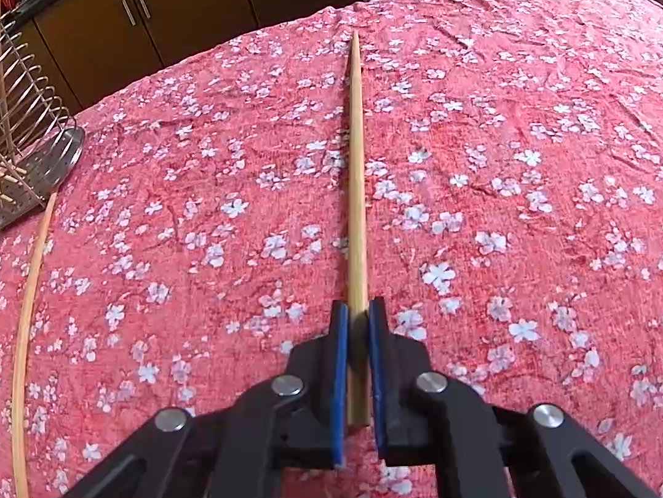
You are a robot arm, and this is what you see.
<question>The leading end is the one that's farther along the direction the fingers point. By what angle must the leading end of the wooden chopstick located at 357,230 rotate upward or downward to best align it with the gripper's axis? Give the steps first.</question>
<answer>Ends: upper 355,31; lower 359,428
Axis, lower to upper (right, down, forward): [0.03, -0.81, 0.58]
Fingers: [0.06, -0.33, 0.94]
Result: Turn it down by 35°</answer>
